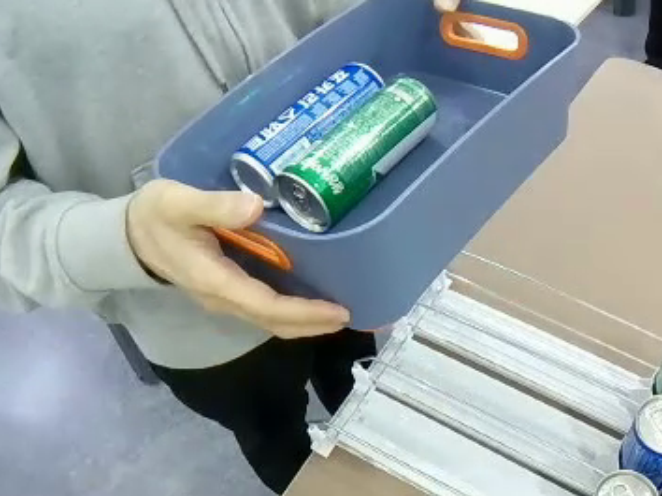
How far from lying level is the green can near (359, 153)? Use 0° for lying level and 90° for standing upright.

1°.

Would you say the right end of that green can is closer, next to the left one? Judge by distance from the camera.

No.

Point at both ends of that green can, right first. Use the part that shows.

(430, 92) and (291, 217)

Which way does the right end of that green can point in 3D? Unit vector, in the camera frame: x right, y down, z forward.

[0.65, -0.67, 0.36]

